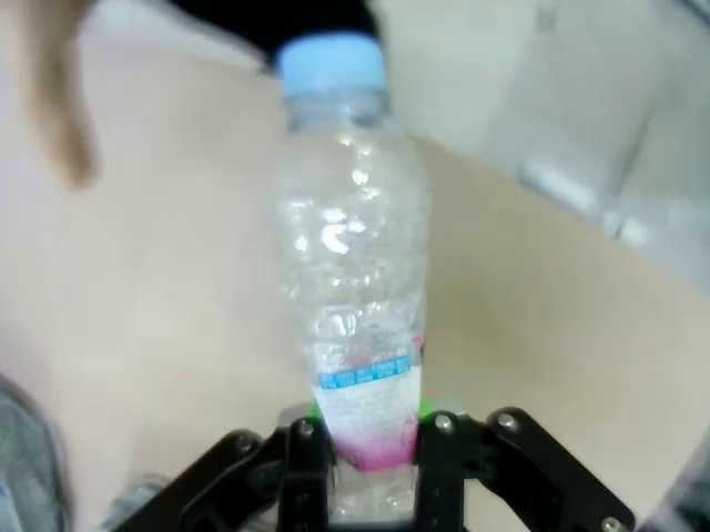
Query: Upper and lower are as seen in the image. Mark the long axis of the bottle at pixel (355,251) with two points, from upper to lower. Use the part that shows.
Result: (338,32) and (372,471)
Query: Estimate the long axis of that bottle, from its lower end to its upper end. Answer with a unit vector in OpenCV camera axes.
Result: x=-0.08, y=-1.00, z=-0.04
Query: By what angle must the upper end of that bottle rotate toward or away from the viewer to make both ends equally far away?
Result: turn it away from the viewer by 1°
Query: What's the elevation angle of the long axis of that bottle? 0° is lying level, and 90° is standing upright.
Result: 6°
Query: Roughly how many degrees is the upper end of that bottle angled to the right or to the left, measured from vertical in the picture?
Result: left by 5°
